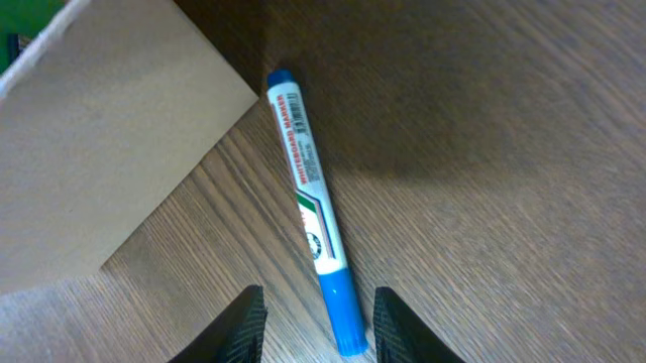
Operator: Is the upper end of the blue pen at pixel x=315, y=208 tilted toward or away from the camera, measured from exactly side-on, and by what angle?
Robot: away by 3 degrees
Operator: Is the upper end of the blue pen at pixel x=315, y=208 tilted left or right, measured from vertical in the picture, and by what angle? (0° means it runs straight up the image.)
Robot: left by 16 degrees
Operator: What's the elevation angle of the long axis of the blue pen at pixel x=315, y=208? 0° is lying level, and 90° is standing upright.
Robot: 0 degrees
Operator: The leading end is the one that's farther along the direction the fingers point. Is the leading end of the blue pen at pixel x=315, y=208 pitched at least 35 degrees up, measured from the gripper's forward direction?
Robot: yes
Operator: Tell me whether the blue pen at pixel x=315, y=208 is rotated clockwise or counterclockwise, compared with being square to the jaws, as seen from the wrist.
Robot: counterclockwise
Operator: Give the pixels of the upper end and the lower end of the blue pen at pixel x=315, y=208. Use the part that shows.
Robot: x=277, y=70 and x=356, y=354
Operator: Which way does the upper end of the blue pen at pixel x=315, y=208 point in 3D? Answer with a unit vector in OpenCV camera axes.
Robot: [-0.27, -0.96, 0.11]
